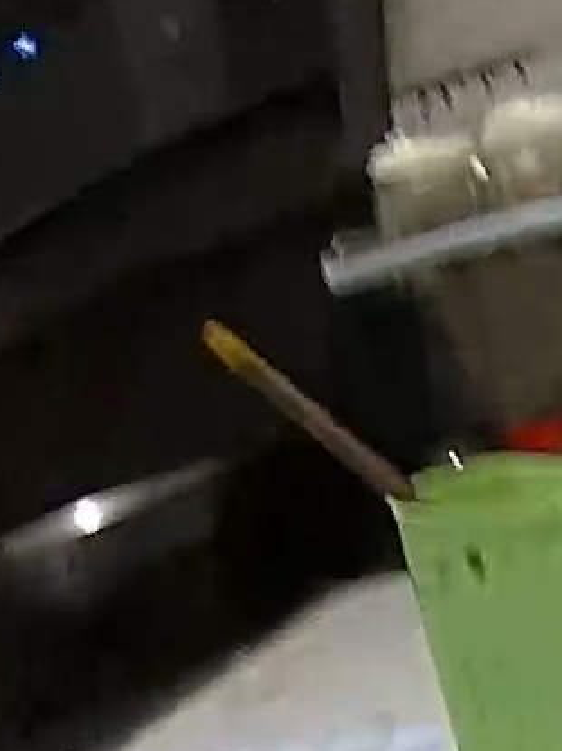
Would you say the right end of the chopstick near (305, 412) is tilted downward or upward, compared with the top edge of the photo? down
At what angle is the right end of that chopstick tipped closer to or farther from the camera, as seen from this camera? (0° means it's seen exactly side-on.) 5 deg farther
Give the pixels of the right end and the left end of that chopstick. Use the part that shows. (410, 501) and (201, 326)
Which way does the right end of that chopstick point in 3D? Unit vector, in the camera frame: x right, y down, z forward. (0.76, 0.65, 0.04)
